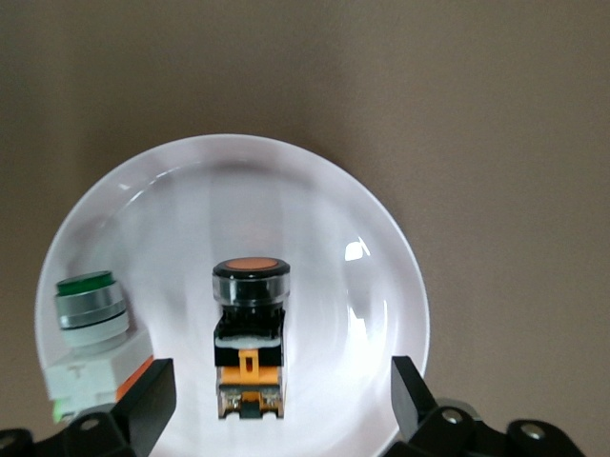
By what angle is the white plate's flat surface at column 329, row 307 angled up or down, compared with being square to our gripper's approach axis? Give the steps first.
Normal (right, down, forward): (-0.02, 0.14, -0.99)
Fingers: (0.00, -0.11, 0.99)
Result: 2 degrees down.
